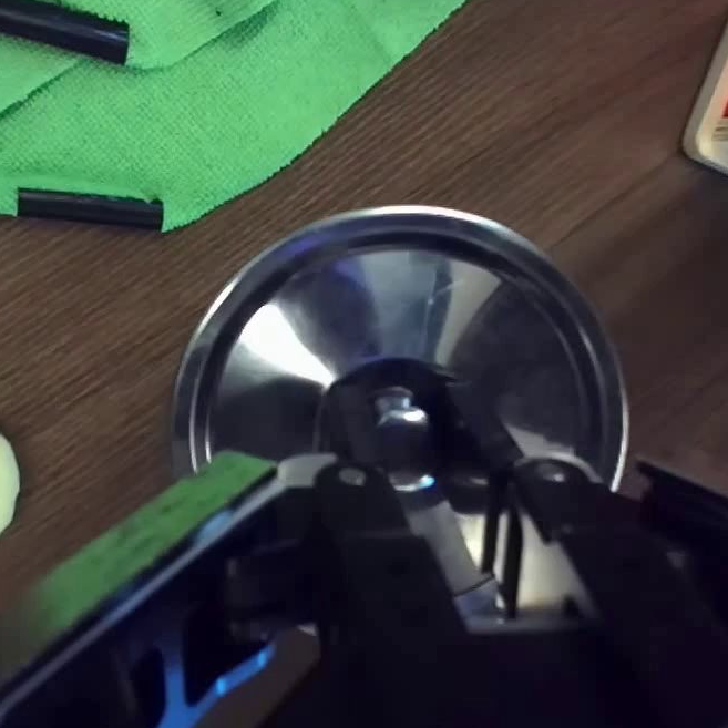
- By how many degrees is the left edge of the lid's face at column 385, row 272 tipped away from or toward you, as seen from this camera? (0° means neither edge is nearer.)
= 14° toward me
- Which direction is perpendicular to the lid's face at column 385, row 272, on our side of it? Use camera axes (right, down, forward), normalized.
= [0.21, 0.20, -0.96]
